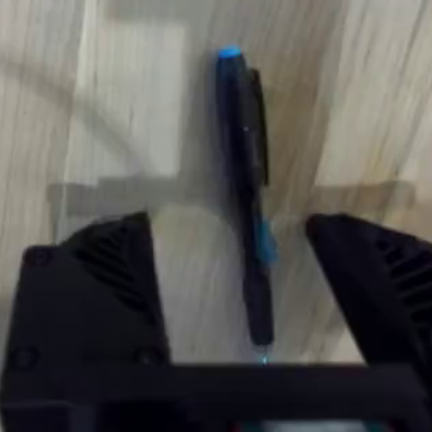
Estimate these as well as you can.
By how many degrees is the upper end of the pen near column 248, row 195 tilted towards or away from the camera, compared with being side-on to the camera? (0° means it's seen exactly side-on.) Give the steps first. Ends: upper column 234, row 45; lower column 262, row 347
Axis, lower to upper (right, down, forward): [-0.10, -0.90, -0.43]
Result: 26° towards the camera.
